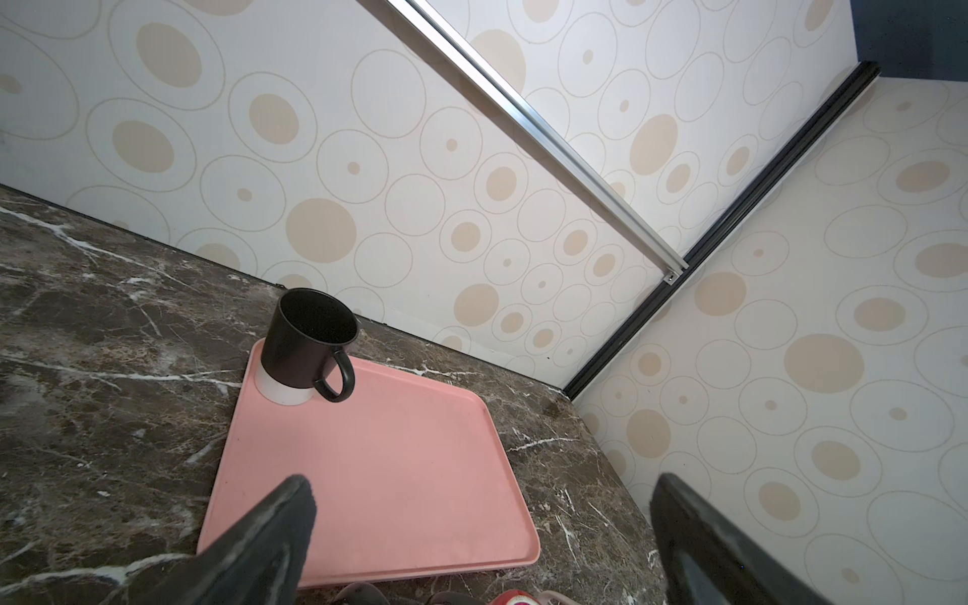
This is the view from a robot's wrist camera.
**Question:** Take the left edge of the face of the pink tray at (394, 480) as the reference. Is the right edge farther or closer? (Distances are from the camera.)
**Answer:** farther

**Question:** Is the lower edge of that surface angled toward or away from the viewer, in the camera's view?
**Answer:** toward the viewer

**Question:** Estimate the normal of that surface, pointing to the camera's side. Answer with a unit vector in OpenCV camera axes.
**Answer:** (0.58, -0.75, -0.31)

